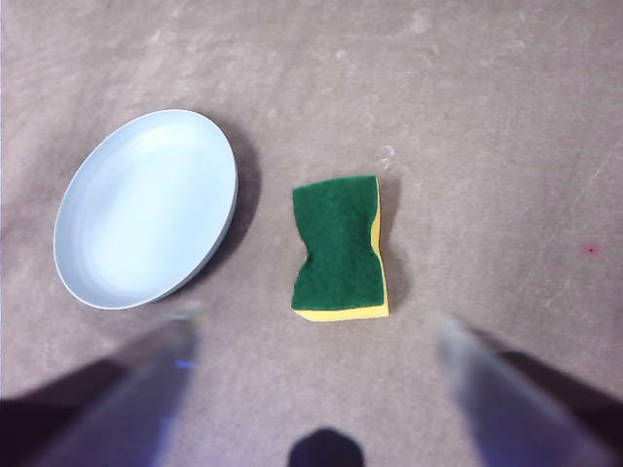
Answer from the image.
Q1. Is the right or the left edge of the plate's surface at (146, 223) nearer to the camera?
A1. the right edge

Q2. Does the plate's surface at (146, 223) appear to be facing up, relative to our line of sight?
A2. yep

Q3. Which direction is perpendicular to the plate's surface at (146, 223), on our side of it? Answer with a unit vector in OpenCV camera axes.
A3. (-0.36, -0.34, -0.87)

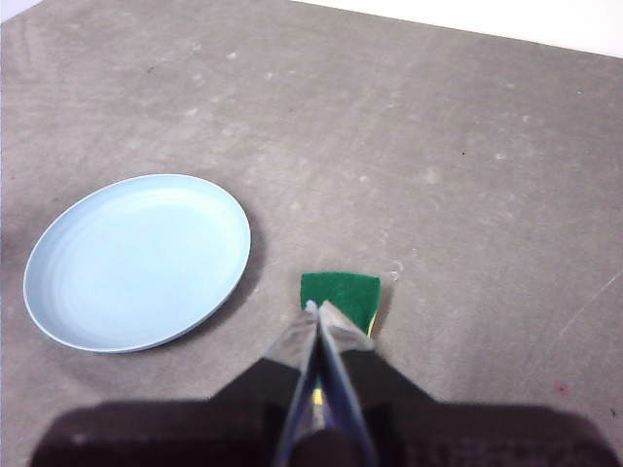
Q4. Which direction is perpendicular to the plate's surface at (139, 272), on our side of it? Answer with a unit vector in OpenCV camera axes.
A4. (-0.04, -0.62, -0.78)

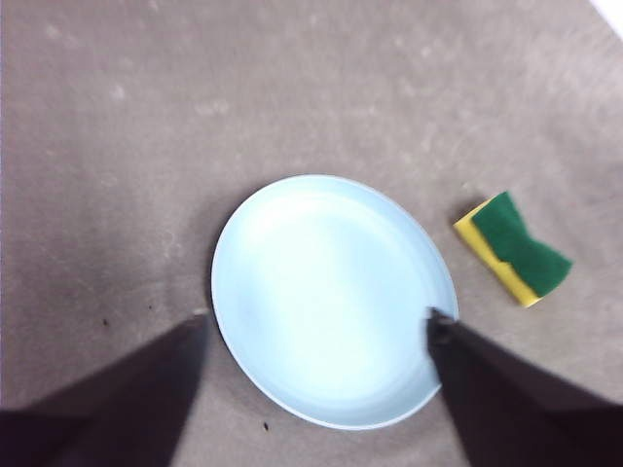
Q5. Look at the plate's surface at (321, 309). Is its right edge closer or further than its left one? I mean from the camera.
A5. further

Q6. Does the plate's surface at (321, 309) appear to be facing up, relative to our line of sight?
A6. yep

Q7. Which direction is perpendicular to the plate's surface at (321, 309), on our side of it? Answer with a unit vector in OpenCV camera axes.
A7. (0.34, -0.45, -0.83)

